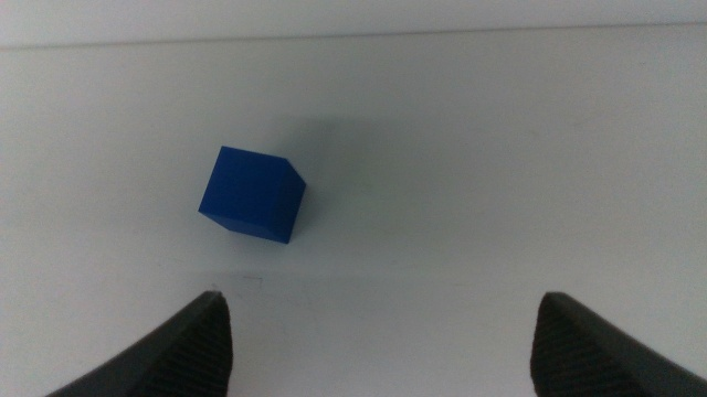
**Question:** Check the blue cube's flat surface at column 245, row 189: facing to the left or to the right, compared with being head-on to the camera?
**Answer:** left

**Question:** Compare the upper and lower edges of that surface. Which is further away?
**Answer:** upper

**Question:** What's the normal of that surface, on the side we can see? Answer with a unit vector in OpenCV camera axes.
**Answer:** x=-0.14, y=-0.35, z=-0.93

